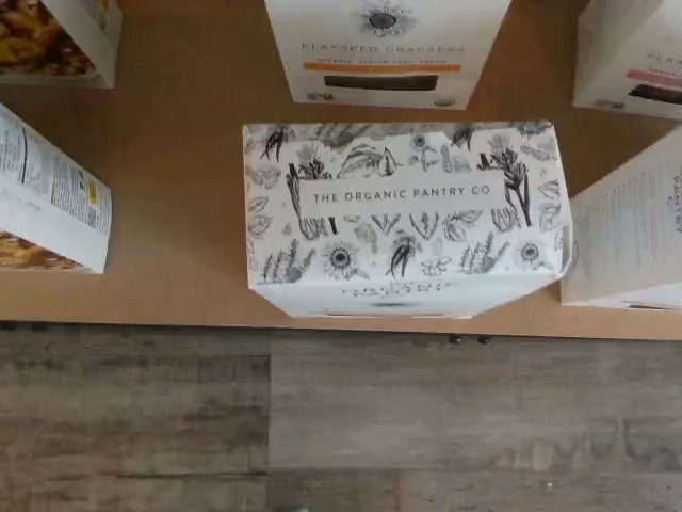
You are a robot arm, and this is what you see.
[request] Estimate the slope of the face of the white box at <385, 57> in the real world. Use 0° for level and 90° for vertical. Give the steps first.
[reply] Normal (right, down, forward): (-0.02, 0.99, -0.16)
Up: (-0.01, -0.18, -0.98)
Result: 89 degrees
